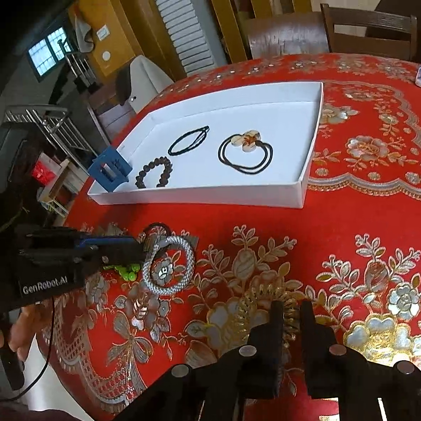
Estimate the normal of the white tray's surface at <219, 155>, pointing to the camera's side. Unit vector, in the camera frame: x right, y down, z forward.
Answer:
[-0.42, -0.57, -0.71]
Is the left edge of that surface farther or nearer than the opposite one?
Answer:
Farther
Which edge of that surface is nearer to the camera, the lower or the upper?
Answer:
The lower edge
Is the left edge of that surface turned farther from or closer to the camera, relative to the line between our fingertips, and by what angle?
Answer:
Farther from the camera by 8°
